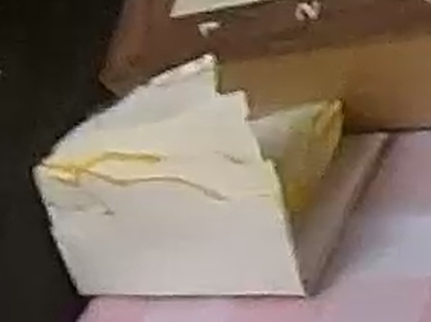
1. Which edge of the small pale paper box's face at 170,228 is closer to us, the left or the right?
The right edge.
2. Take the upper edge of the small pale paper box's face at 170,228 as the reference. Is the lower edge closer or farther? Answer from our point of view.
Farther.
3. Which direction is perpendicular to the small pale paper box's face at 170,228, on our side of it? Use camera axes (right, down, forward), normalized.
[-0.52, 0.43, -0.73]
